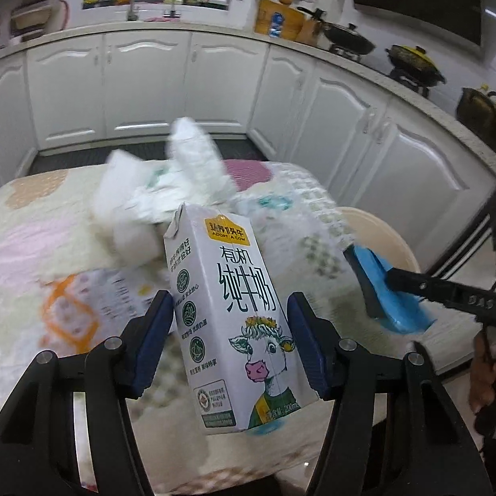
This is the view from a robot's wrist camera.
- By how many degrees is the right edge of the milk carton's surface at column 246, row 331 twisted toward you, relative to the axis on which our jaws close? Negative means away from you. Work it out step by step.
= Normal (right, down, forward): x=0.51, y=-0.58, z=-0.63
Line between the fingertips: x=1.00, y=0.00, z=0.08
Result: -27
